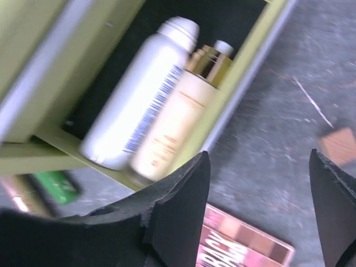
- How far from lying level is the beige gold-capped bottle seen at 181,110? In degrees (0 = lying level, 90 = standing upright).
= 1°
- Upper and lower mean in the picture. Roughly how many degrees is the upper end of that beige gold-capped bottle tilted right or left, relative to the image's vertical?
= right by 31°
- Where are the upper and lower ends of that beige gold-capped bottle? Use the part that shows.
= 223,40 and 138,184
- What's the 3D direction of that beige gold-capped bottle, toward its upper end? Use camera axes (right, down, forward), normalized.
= (0.49, -0.87, -0.07)
